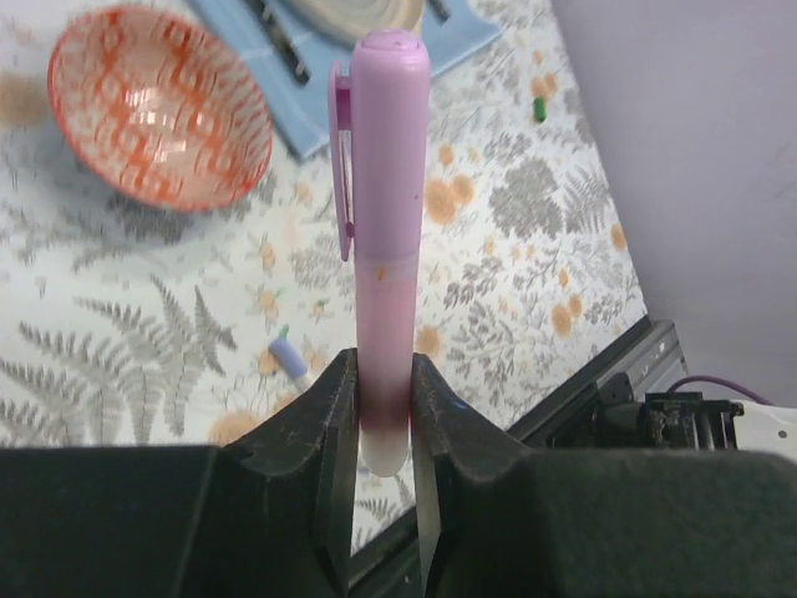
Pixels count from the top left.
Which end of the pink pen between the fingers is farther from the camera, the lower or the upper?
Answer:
The lower end.
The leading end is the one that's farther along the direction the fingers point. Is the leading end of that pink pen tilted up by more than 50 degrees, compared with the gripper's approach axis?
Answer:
Yes.
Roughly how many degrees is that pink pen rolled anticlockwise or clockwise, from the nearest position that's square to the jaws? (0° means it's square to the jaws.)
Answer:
0 degrees.
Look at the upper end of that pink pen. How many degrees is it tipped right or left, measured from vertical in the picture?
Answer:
0 degrees.
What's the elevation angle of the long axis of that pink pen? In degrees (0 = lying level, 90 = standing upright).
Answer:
35 degrees.
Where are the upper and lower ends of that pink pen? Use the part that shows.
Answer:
(382,30) and (386,475)
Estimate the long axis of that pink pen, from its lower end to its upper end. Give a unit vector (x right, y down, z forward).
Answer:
x=0.01, y=-0.82, z=-0.57
